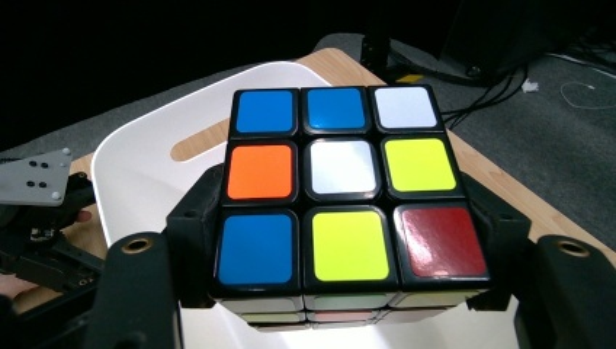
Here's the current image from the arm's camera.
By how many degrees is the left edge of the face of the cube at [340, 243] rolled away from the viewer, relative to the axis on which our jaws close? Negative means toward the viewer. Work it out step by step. Normal (right, down, forward): [-0.01, -0.52, -0.85]
Line between the fingertips: [1.00, 0.01, 0.01]
Result: 1
